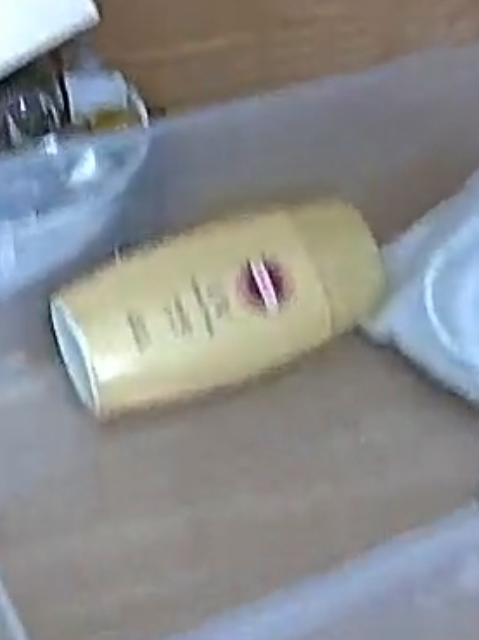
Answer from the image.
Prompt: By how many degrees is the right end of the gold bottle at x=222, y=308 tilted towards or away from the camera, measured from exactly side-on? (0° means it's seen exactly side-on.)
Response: 22 degrees away

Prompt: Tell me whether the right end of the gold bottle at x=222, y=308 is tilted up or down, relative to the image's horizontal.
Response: up

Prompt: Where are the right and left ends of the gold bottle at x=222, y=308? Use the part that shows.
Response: x=380, y=250 and x=63, y=364

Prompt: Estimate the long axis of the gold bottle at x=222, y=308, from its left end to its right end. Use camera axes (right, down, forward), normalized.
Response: (0.87, -0.32, 0.38)

